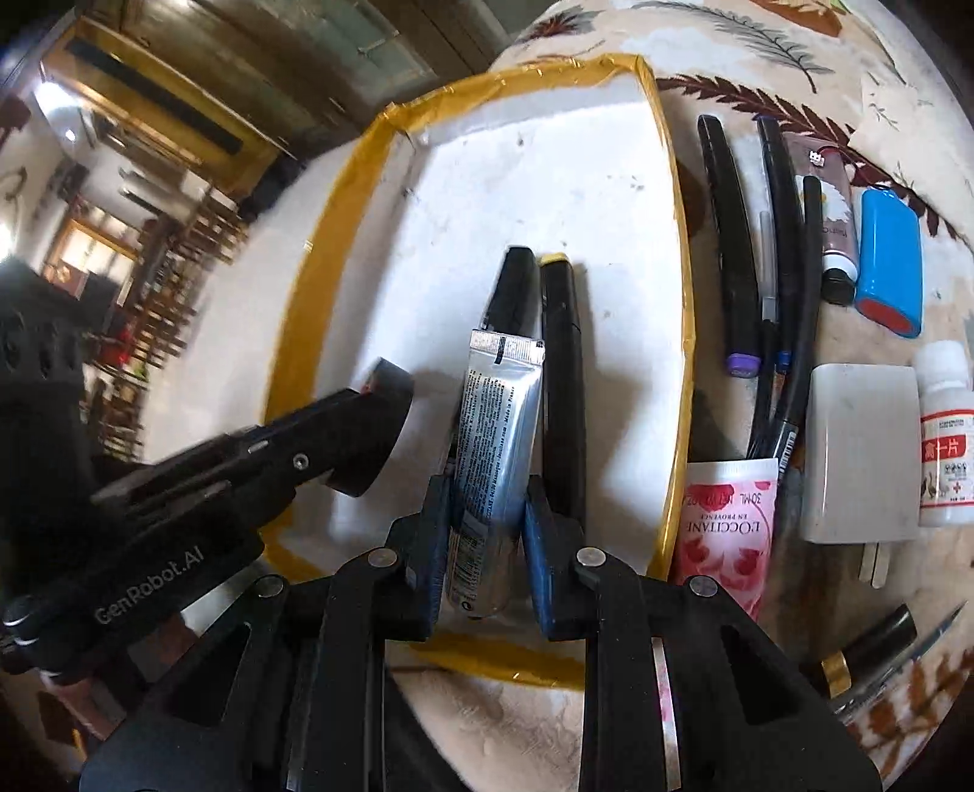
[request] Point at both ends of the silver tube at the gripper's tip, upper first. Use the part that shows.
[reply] (506, 333) and (474, 616)
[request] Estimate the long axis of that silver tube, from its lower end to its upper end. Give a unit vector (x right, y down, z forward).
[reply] (0.10, -0.99, -0.05)
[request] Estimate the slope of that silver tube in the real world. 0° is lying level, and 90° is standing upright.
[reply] 15 deg.
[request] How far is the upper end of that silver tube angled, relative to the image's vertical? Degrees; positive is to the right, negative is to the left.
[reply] 6
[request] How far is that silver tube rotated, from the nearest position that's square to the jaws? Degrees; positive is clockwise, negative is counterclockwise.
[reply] 6
